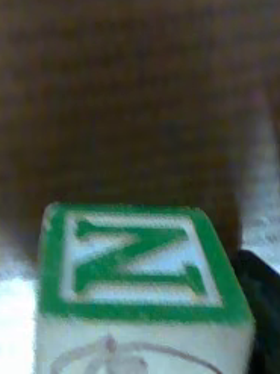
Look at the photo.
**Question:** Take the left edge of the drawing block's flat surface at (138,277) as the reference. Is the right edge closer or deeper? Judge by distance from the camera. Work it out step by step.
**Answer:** Normal (right, down, forward): [0.10, -0.84, -0.54]
Result: Deeper

